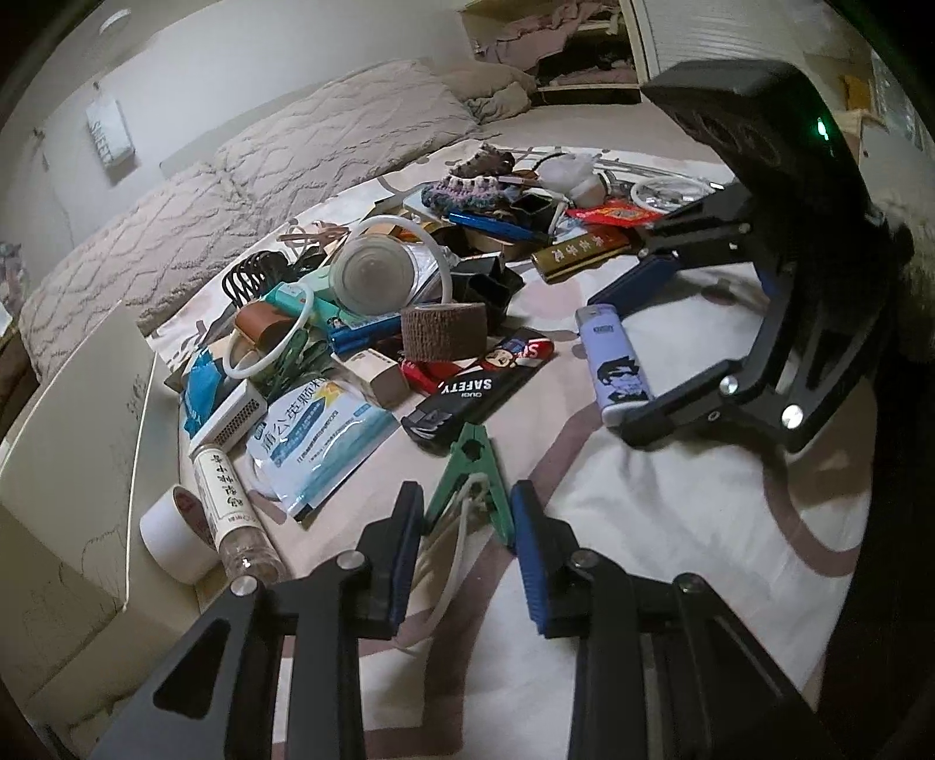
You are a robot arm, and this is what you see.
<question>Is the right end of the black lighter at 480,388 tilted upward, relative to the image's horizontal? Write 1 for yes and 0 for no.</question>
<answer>1</answer>
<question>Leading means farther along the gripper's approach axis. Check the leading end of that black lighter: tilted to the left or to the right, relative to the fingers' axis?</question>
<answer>Right.</answer>
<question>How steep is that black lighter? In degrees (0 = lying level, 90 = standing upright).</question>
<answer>2°.</answer>
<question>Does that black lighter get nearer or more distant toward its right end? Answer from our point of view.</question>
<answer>More distant.</answer>
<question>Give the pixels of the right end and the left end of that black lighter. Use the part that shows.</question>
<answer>548,335 and 413,441</answer>
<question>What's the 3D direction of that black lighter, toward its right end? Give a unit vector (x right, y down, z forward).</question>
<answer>[0.75, -0.57, 0.32]</answer>
